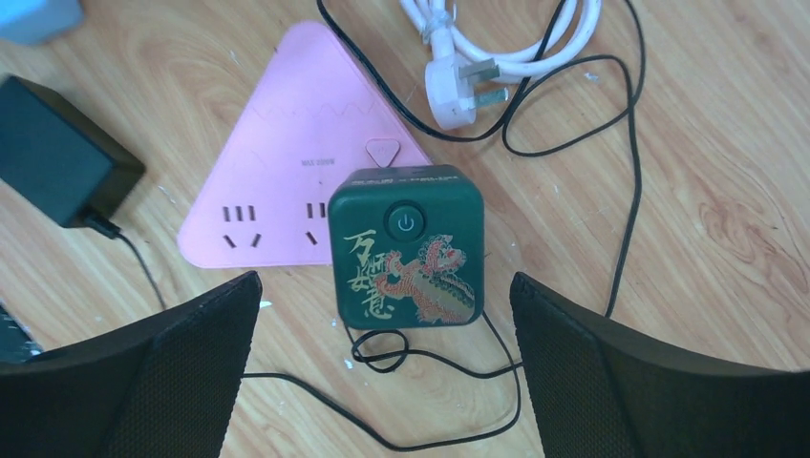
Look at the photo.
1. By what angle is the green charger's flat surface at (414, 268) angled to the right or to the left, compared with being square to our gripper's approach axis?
0 degrees
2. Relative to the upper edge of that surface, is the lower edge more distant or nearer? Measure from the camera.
more distant
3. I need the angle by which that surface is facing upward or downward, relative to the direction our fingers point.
36 degrees up
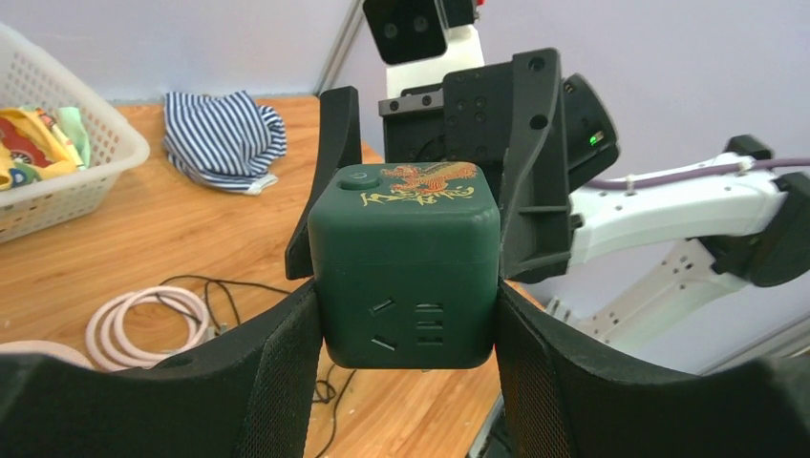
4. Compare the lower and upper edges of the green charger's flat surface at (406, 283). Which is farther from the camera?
lower
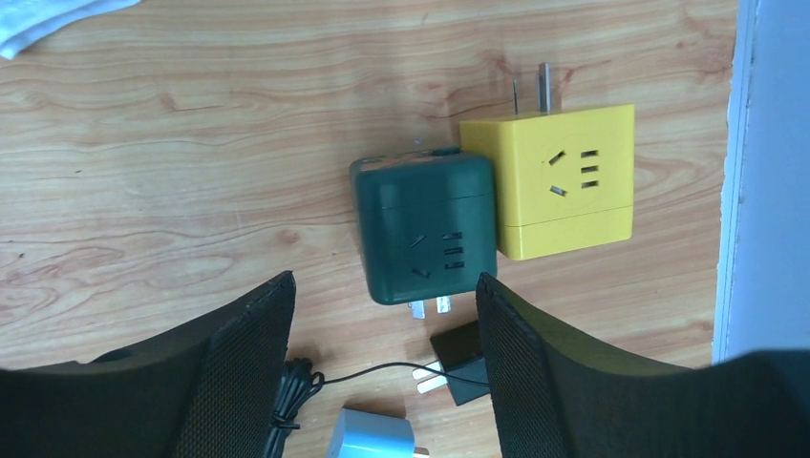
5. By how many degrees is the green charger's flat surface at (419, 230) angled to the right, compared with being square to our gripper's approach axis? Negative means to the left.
11
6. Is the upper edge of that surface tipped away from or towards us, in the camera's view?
towards
